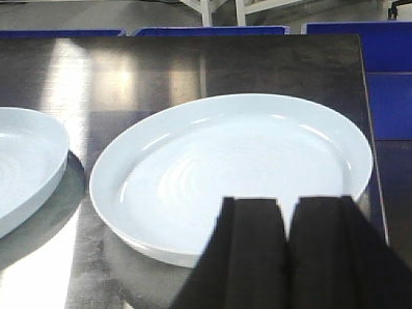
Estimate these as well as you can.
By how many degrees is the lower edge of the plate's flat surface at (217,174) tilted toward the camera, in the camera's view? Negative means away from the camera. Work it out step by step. Normal (right, down, forward): (-0.12, -0.82, -0.56)
Result: 53
